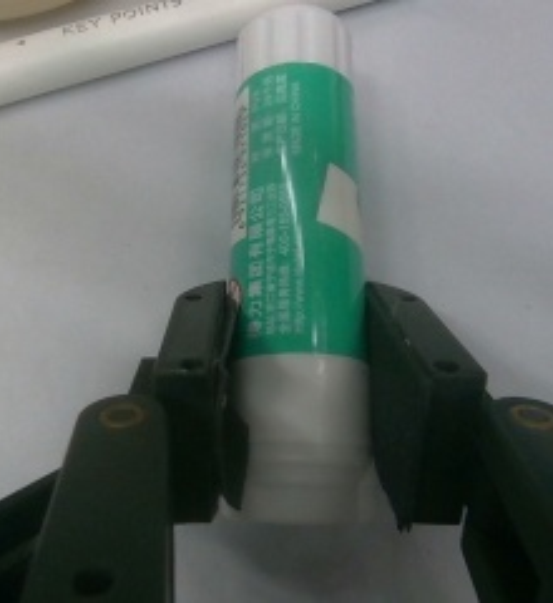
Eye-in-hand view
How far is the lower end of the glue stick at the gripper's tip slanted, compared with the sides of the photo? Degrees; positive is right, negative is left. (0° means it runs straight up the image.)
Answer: 3
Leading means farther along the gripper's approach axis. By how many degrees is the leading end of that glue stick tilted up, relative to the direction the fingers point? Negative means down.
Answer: 65
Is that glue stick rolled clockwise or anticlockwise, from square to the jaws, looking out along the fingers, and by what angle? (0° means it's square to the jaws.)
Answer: anticlockwise by 2°
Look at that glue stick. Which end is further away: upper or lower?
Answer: upper
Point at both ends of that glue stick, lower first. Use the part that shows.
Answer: (310, 521) and (286, 6)
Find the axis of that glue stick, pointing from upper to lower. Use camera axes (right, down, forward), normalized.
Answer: (0.04, 0.99, -0.13)
